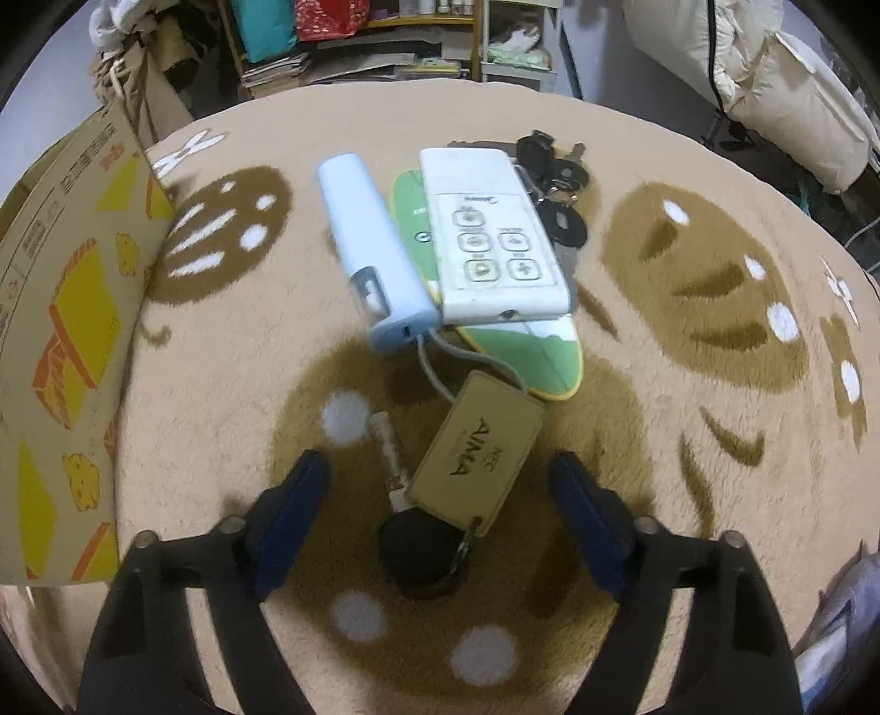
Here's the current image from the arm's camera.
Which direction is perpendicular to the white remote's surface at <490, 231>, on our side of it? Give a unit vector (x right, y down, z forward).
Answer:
(0.05, -0.41, -0.91)
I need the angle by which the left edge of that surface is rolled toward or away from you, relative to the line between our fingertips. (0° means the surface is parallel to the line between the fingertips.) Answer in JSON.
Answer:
{"direction": "toward", "degrees": 2}
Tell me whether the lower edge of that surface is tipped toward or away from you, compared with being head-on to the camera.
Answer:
Toward
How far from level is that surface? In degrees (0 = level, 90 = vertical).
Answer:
3°
